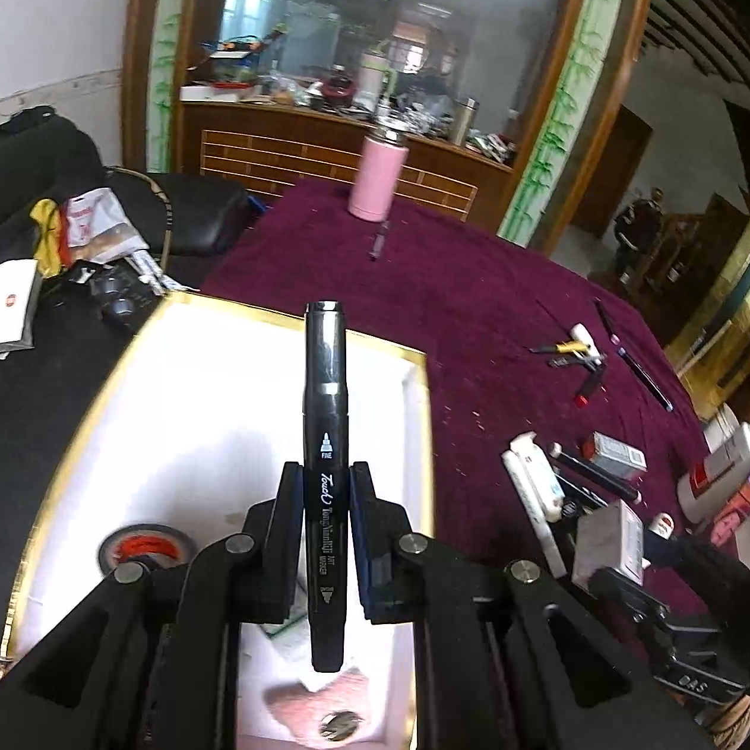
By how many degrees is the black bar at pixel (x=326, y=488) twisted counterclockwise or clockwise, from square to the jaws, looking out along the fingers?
1 degree counterclockwise
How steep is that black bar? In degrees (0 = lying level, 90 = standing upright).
39 degrees
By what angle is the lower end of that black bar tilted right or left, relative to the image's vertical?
0 degrees
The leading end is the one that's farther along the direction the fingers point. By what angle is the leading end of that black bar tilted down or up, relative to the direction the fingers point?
73 degrees up
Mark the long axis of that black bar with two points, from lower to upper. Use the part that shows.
(x=327, y=671) and (x=326, y=301)
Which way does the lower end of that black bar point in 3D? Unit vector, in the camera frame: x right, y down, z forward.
(0.01, 1.00, -0.04)
